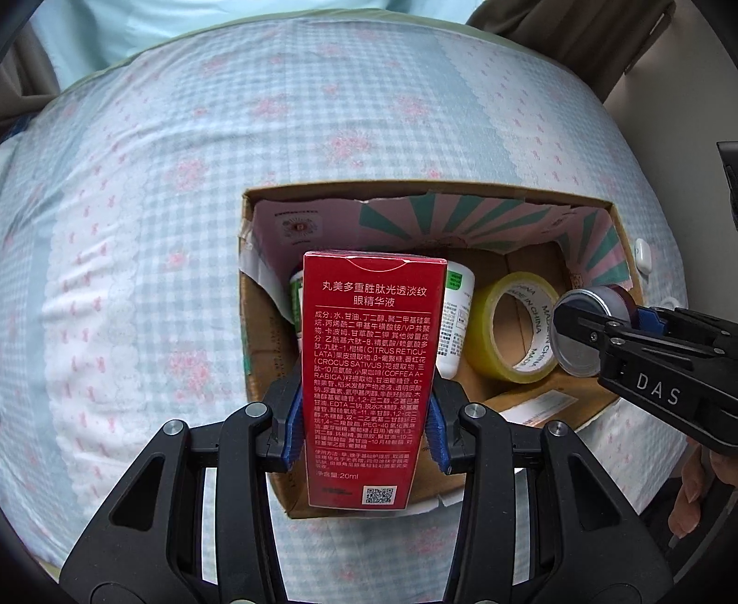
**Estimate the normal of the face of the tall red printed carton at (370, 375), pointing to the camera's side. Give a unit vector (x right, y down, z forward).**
x=0.00, y=0.18, z=-0.98

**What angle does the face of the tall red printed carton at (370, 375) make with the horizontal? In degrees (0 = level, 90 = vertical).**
22 deg

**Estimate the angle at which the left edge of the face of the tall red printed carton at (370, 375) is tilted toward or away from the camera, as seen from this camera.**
Toward the camera by 1 deg

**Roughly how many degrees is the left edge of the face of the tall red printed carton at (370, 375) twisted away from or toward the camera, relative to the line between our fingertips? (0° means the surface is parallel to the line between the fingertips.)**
Away from the camera by 1 deg

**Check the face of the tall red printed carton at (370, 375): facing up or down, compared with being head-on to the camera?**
Down

